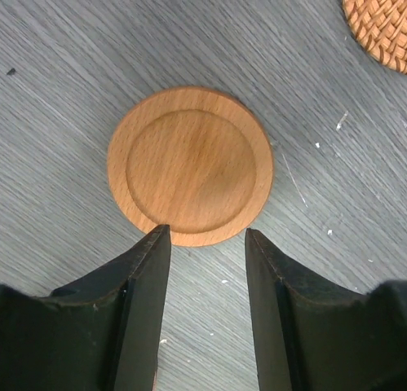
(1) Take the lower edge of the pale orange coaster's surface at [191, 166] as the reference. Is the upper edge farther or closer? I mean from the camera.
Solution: closer
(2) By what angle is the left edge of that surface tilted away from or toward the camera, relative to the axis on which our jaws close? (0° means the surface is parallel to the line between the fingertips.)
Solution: toward the camera by 1°
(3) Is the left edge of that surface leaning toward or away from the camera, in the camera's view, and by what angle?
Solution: away from the camera by 2°
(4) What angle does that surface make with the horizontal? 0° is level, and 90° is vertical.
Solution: 1°
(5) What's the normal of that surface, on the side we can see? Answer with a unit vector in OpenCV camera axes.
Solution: [0.00, 0.37, -0.93]
